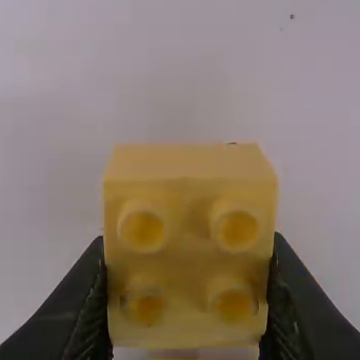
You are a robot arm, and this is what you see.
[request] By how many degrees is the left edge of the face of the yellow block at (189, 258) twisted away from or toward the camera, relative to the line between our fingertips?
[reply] 2° away from the camera
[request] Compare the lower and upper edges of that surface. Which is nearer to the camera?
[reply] the upper edge
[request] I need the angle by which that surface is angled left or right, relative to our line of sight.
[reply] 0°
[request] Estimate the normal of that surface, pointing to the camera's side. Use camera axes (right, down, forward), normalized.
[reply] (-0.02, 0.31, -0.95)
